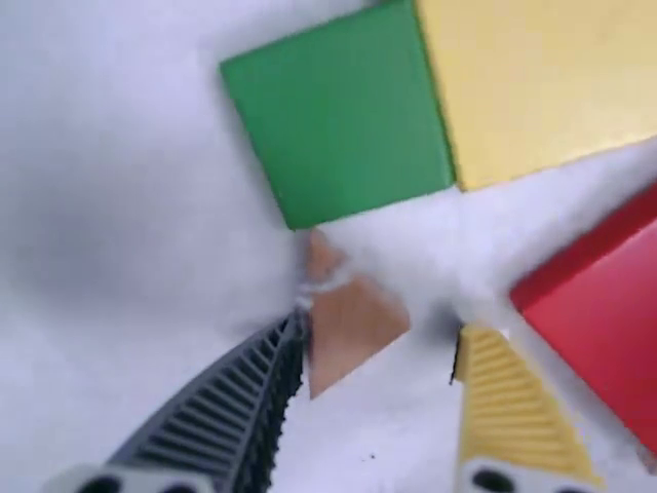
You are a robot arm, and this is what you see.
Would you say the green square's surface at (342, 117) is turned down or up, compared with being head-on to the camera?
Down
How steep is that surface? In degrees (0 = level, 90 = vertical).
1°
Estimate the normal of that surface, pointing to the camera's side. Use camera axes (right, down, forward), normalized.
(-0.02, 0.48, -0.88)
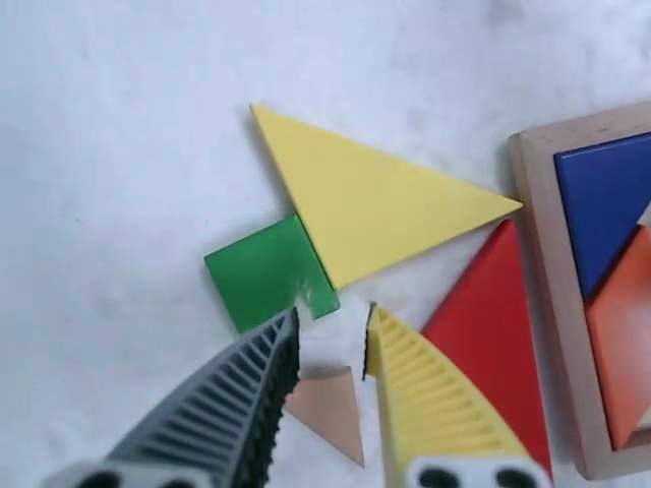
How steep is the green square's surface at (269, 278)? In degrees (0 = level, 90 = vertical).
2°
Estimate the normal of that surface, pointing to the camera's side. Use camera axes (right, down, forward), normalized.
(-0.02, 0.07, -1.00)
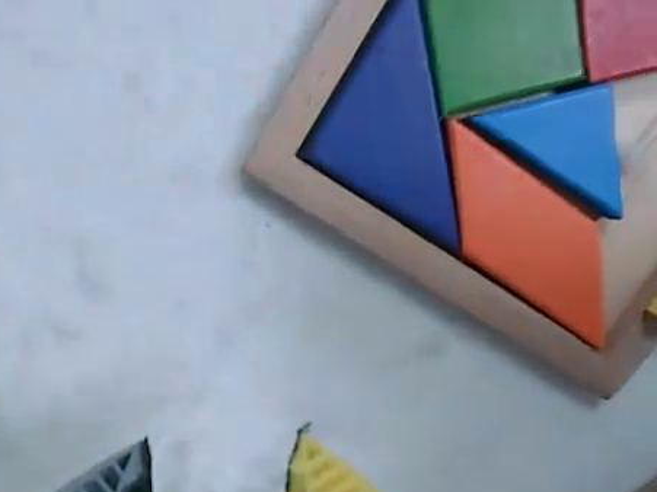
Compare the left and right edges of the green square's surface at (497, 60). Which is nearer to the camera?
The left edge
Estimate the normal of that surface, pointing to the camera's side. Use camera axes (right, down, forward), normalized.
(0.17, 0.10, -0.98)
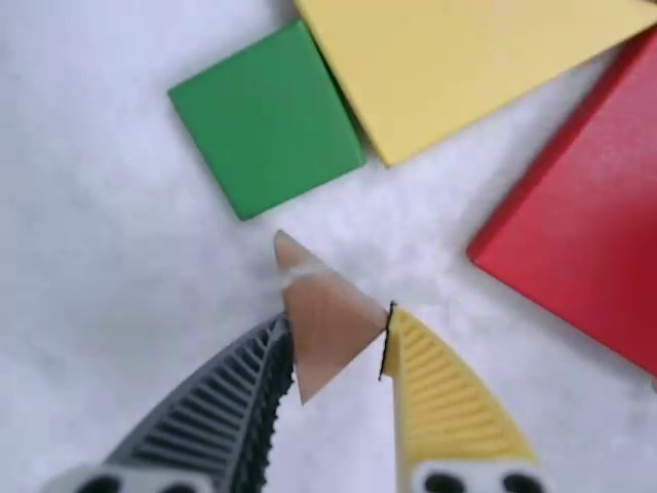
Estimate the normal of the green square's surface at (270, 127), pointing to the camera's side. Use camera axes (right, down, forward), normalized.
(0.02, 0.38, -0.93)
